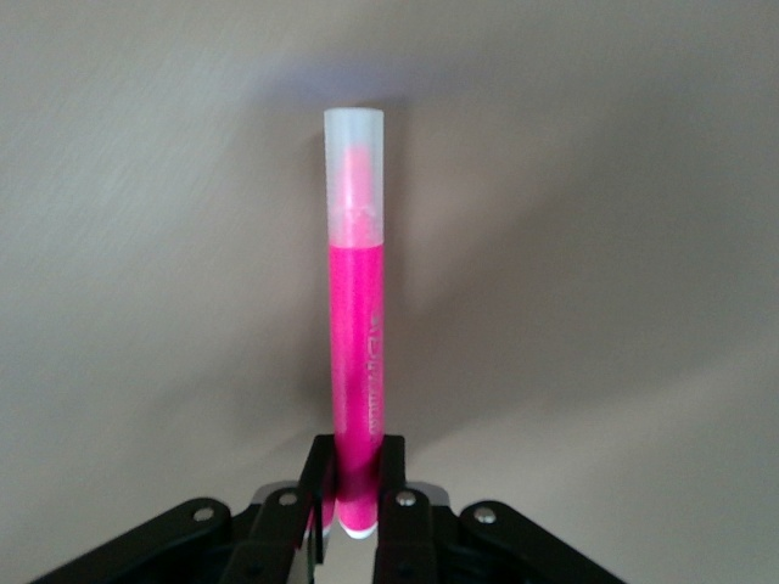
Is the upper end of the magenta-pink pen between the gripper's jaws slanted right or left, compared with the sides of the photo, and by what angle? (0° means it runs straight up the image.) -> 0°
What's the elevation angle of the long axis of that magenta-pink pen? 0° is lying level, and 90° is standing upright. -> 7°
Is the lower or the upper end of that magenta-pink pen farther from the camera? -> the lower end
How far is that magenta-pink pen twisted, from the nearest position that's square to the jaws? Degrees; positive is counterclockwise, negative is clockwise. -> -1
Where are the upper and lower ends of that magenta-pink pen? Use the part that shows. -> (354, 108) and (357, 538)
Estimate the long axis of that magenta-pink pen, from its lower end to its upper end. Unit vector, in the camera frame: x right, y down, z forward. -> [0.01, -0.97, -0.23]
